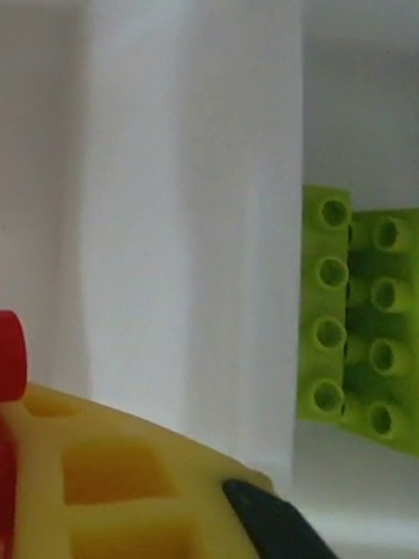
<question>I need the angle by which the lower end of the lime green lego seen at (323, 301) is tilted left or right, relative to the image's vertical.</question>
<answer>left by 2°</answer>
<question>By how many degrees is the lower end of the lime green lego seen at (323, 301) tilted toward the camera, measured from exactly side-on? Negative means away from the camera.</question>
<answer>-1</answer>
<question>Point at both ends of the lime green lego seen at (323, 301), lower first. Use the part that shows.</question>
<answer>(318, 421) and (328, 186)</answer>
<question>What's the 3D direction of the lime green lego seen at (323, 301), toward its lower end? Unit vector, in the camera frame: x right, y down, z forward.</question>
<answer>x=-0.09, y=1.00, z=0.00</answer>
